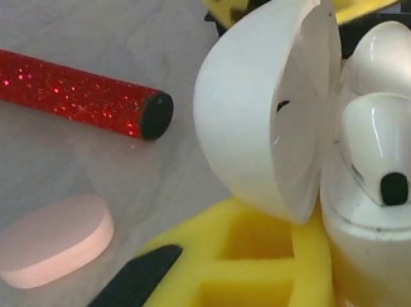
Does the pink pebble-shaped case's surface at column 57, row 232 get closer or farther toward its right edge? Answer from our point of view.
closer
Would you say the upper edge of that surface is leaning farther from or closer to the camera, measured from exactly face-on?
farther
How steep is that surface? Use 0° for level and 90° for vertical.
1°
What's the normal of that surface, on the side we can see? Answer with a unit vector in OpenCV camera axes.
(-0.22, -0.65, -0.72)
